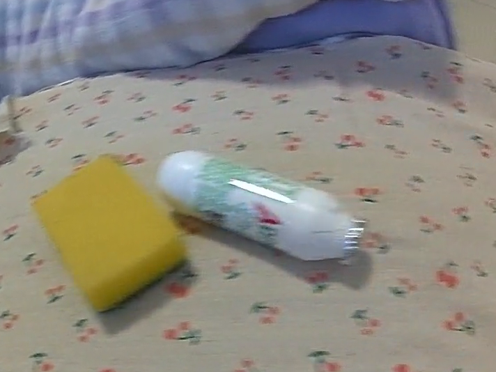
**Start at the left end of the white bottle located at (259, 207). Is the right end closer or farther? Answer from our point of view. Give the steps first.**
Ends: right (358, 250); left (157, 170)
Axis, left to right (right, down, forward): (0.89, 0.32, -0.32)
Result: closer

